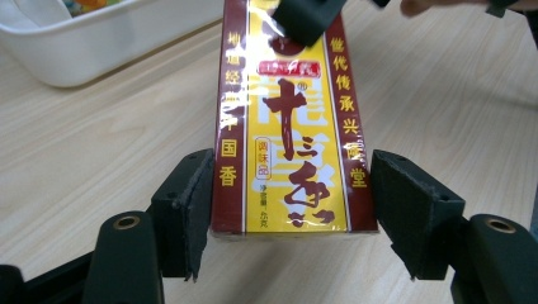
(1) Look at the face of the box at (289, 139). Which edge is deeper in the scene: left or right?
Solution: the right edge
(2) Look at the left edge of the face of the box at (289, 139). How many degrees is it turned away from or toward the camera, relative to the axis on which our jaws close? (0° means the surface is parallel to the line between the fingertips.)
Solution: toward the camera by 6 degrees
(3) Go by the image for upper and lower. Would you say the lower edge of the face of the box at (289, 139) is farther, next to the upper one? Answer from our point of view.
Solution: no
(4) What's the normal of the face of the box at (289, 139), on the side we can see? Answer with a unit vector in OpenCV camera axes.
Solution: [0.11, -0.40, -0.91]
